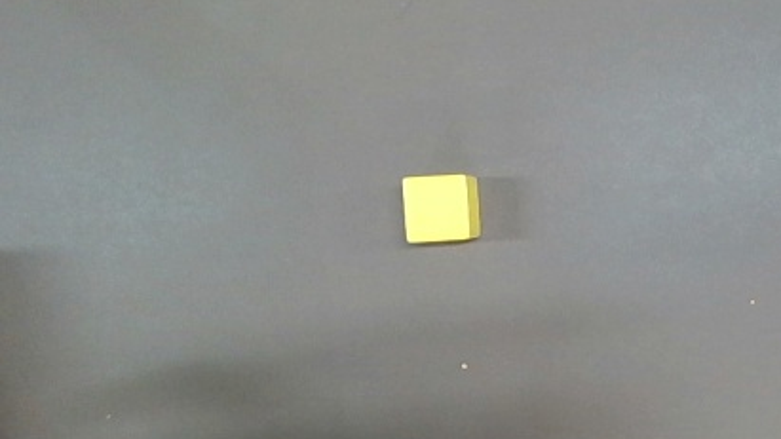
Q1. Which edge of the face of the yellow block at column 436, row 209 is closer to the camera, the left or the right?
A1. right

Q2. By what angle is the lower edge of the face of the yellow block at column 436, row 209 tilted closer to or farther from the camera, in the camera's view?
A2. 1 degree farther

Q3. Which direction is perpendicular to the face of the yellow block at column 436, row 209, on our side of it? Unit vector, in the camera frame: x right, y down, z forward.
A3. [-0.36, 0.03, -0.93]

